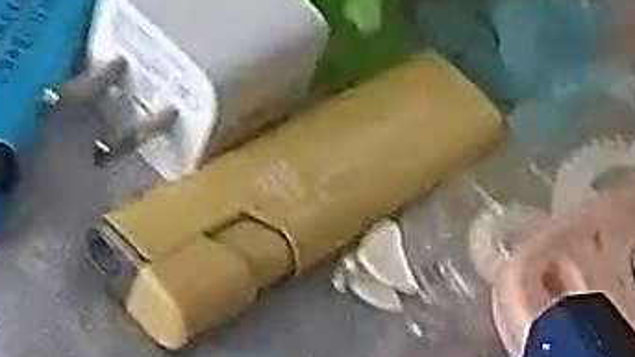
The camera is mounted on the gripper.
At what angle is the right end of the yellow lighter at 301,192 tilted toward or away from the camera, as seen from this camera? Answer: Away by 37°.
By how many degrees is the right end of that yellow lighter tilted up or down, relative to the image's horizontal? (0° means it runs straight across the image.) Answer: Up by 33°.
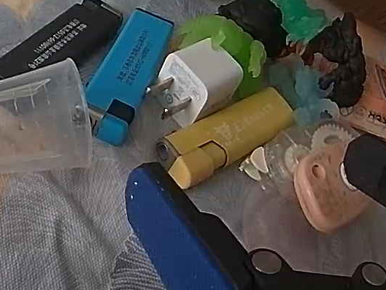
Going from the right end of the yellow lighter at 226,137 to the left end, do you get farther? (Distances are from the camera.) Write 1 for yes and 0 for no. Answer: 0
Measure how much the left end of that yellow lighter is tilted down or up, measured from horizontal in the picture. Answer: Down by 29°.
